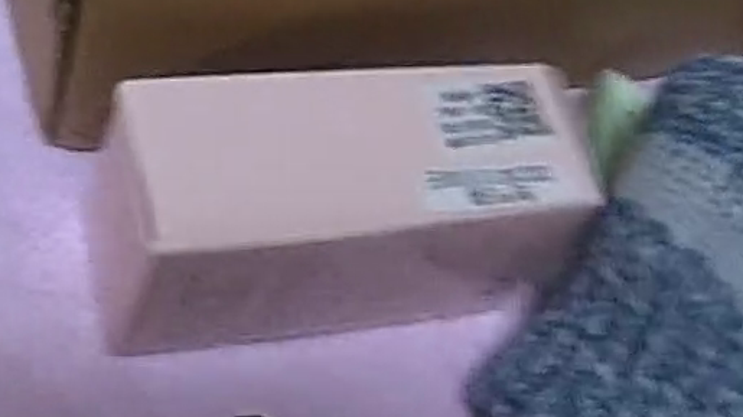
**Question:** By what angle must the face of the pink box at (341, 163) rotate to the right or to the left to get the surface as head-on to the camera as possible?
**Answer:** Turn it 22° left

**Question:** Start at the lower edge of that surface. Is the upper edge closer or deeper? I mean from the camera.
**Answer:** Deeper

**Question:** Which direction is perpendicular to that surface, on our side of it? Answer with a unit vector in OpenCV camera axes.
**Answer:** (0.36, -0.44, -0.83)

